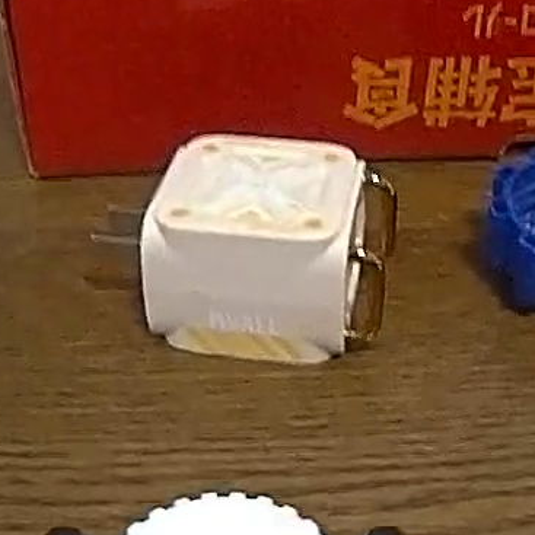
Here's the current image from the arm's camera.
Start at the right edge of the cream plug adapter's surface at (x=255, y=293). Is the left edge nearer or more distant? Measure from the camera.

More distant.

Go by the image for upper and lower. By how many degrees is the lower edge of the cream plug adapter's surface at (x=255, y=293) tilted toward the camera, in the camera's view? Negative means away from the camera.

-36

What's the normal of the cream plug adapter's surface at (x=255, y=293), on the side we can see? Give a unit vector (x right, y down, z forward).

(-0.17, 0.55, -0.82)

